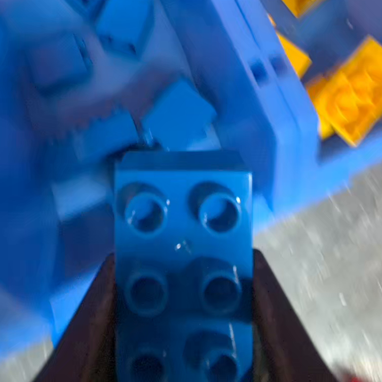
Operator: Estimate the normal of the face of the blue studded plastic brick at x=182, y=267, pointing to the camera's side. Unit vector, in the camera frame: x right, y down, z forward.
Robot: x=0.02, y=0.28, z=-0.96
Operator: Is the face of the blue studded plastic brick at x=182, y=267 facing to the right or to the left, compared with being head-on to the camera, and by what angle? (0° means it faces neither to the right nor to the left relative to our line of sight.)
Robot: 0°.
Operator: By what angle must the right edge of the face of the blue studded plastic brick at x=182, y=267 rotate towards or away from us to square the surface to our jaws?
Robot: 0°.
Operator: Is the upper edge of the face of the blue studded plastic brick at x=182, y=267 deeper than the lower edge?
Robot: No.
